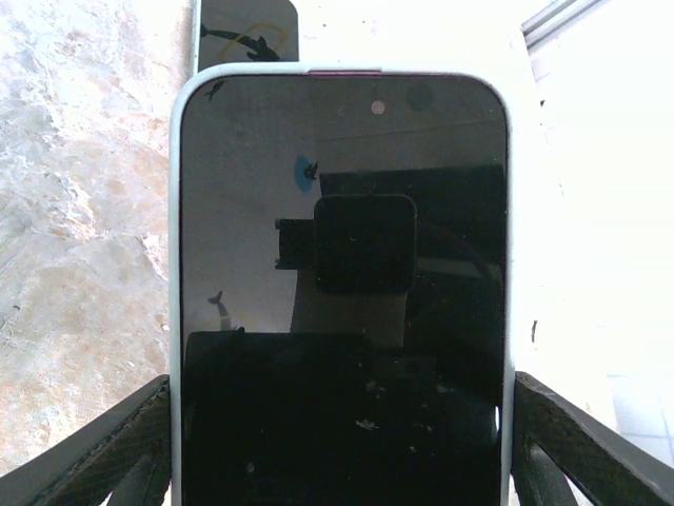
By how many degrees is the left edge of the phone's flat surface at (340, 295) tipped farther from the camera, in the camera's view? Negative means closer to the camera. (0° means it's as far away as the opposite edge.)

-1

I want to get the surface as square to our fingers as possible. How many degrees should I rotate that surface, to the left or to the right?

Turn it left by 1°

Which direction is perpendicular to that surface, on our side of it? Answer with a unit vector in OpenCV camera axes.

(0.02, 0.02, -1.00)

